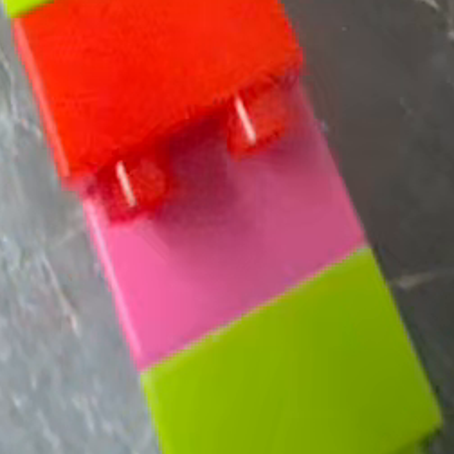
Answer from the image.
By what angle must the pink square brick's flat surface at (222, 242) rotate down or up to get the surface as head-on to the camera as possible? turn it up by 5 degrees
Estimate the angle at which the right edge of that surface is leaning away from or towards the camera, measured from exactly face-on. away from the camera by 1 degree
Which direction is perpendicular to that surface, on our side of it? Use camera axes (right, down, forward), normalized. x=0.03, y=0.07, z=-1.00
